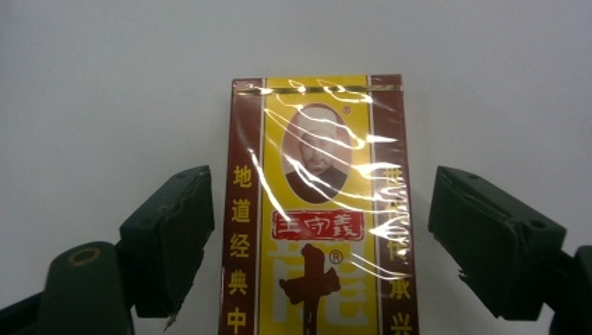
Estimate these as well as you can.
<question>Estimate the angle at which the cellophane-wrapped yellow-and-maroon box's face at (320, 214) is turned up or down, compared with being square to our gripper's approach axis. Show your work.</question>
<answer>Normal (right, down, forward): [-0.05, -0.20, -0.98]
Fingers: [-0.01, -0.31, 0.95]
Result: 30° up</answer>
